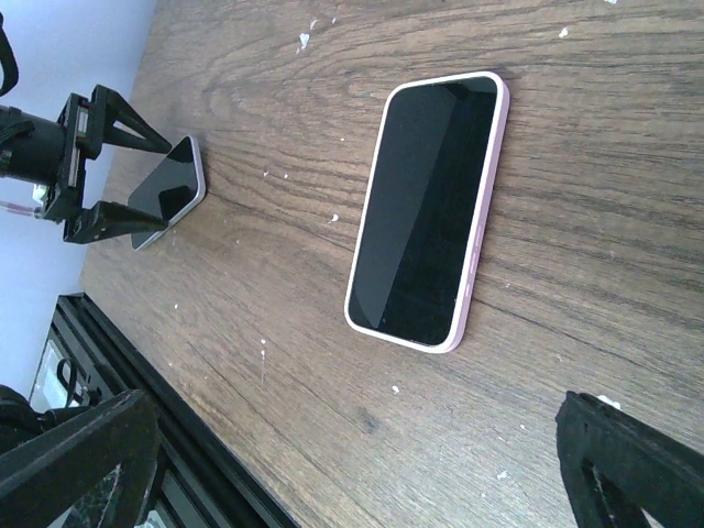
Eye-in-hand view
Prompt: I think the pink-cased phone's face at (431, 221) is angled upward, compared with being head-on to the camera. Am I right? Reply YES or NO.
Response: YES

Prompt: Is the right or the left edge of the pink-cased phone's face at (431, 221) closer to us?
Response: Right

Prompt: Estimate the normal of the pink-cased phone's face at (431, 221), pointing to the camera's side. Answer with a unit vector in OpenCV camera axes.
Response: (-0.63, -0.15, -0.76)

